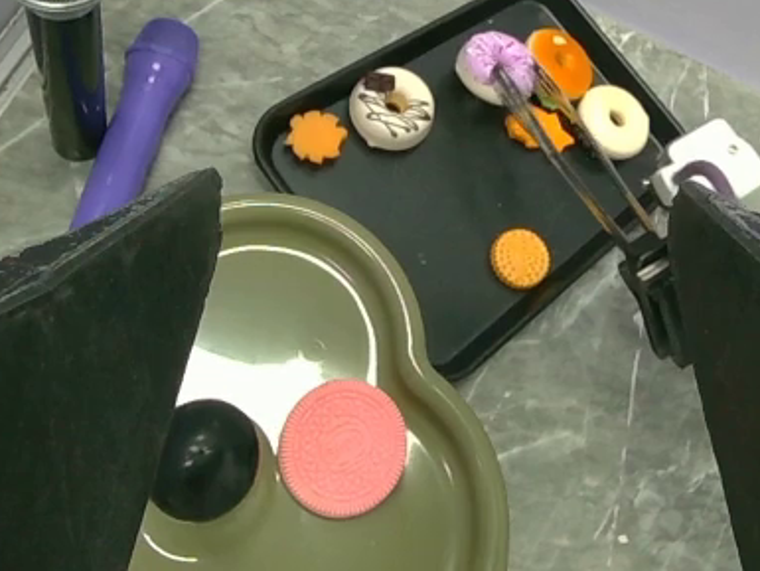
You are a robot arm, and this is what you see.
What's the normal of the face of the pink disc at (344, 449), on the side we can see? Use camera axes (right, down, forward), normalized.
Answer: x=0.11, y=-0.26, z=-0.96
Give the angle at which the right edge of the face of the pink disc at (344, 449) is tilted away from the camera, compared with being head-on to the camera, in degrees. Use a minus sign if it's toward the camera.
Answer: 4
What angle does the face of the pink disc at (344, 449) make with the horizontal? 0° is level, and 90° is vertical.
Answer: 8 degrees
